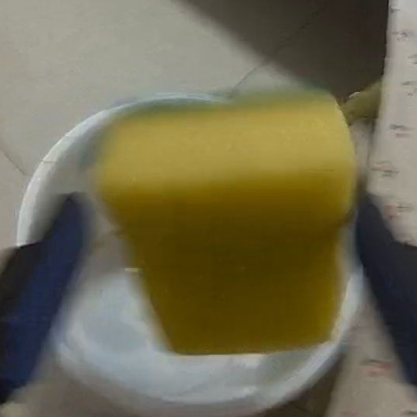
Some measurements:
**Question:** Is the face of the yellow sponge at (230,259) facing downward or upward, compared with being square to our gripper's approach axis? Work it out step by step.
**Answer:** Normal (right, down, forward): x=-0.04, y=0.70, z=-0.71
Fingers: x=0.01, y=-0.50, z=0.86
Result: Down

